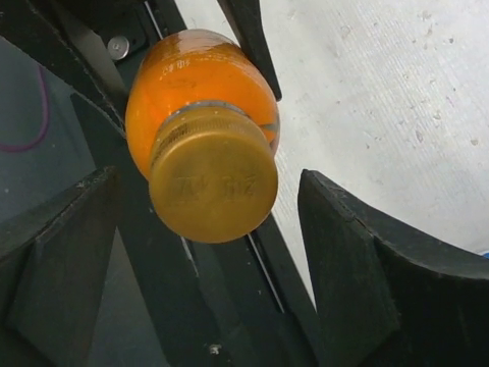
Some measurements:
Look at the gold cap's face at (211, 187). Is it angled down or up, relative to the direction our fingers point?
Up
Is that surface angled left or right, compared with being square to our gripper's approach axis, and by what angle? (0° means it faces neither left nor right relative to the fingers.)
4° right
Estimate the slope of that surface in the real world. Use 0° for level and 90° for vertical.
36°
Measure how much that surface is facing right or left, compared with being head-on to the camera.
3° right
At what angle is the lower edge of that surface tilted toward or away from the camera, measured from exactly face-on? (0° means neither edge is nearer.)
27° away
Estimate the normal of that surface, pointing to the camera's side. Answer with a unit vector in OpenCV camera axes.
[0.12, 0.44, -0.89]
